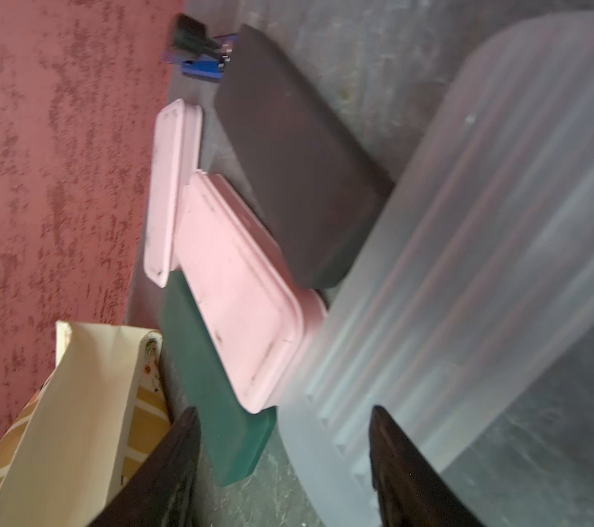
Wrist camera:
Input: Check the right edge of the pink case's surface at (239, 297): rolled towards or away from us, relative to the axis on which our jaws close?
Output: towards us
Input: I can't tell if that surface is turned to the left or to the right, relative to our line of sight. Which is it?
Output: to the left
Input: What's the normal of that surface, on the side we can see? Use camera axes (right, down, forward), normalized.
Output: (-0.73, -0.04, -0.68)
